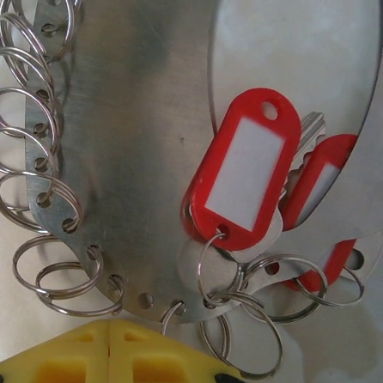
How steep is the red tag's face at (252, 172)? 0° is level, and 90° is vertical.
3°.
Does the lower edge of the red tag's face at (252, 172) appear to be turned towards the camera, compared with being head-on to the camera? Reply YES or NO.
YES
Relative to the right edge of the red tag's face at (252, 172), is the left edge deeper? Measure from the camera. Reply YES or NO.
NO
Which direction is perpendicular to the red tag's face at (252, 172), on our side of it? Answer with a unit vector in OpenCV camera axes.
[0.30, -0.15, -0.94]
